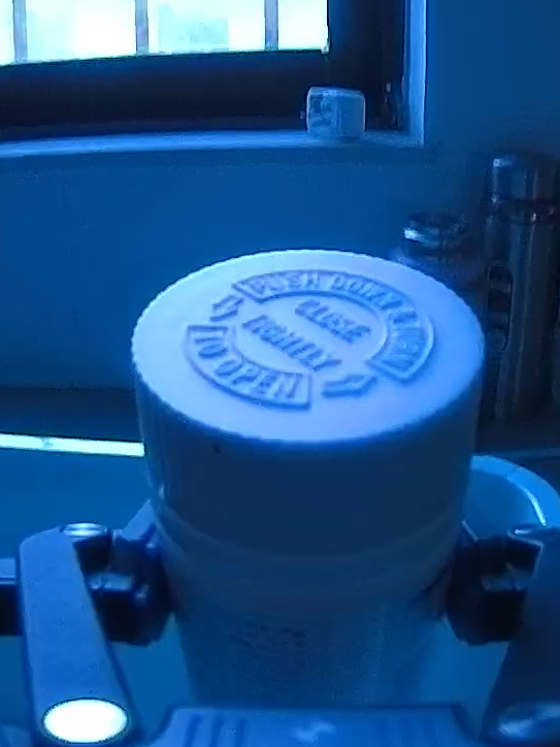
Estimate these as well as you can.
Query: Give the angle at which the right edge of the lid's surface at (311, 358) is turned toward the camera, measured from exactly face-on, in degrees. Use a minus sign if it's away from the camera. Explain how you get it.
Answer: Normal (right, down, forward): (-0.03, -0.72, -0.69)
Result: 0
